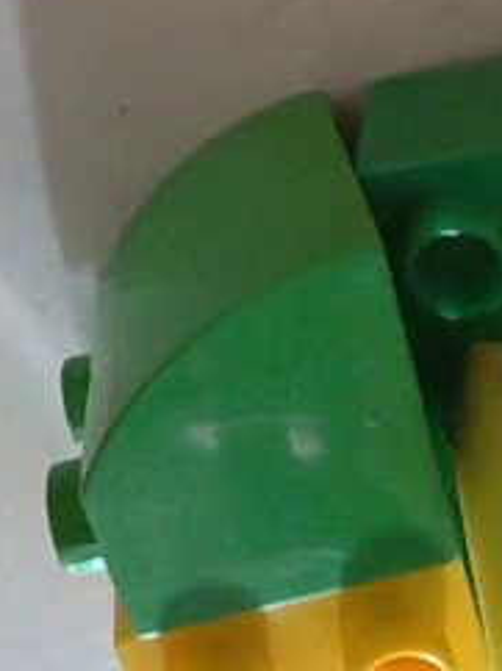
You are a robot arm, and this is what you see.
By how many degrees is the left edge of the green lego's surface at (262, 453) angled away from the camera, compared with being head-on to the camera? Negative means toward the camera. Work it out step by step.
Normal (right, down, forward): x=0.07, y=0.55, z=-0.83
Result: -6
